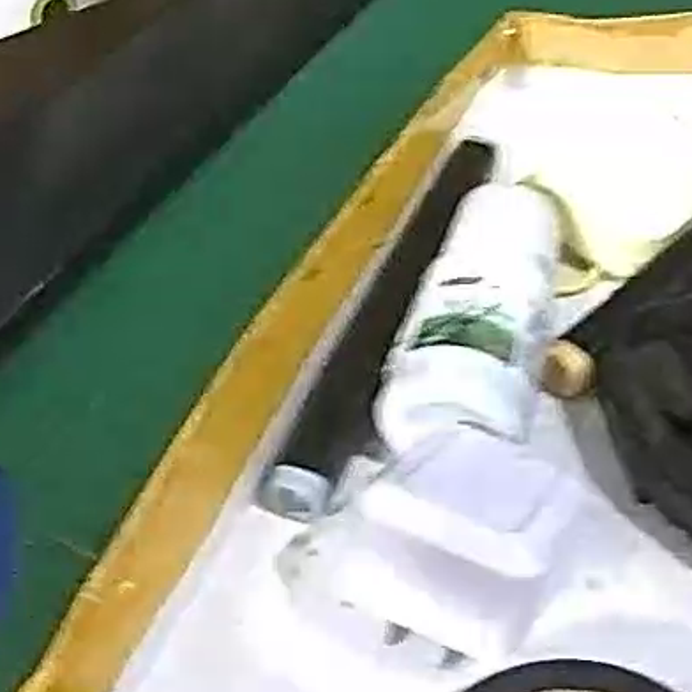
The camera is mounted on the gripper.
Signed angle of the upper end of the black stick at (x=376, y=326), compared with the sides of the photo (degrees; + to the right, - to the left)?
27
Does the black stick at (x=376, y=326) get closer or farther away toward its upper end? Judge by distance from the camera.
farther away
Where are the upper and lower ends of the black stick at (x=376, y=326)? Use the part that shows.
(x=473, y=137) and (x=279, y=515)
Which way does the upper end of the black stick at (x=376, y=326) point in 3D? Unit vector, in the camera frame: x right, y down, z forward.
[0.37, -0.70, 0.62]
